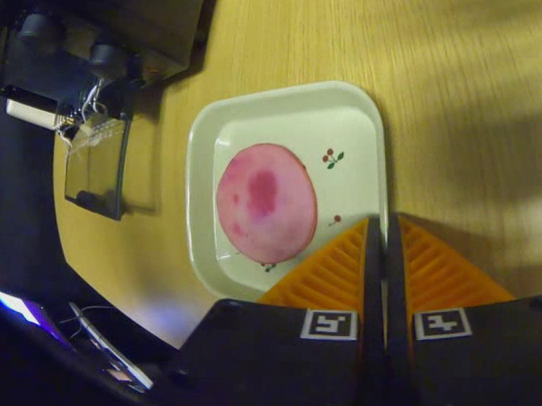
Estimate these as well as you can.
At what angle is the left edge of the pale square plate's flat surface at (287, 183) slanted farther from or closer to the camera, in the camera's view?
farther by 35 deg

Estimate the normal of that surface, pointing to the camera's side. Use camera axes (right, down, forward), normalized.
[-0.62, 0.02, -0.78]

